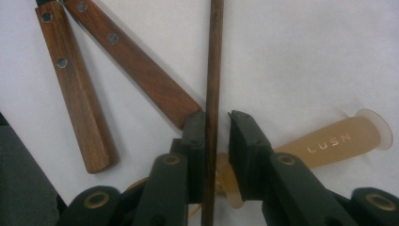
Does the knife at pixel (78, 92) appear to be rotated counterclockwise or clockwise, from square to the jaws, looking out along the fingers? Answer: counterclockwise
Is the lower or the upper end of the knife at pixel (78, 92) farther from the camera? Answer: upper
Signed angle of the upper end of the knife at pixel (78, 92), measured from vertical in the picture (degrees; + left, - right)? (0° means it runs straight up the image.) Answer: 19
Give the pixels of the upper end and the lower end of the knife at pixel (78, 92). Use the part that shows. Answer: (46, 0) and (104, 169)
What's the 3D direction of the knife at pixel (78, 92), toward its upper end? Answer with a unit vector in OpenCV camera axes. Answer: x=-0.37, y=-0.92, z=0.09
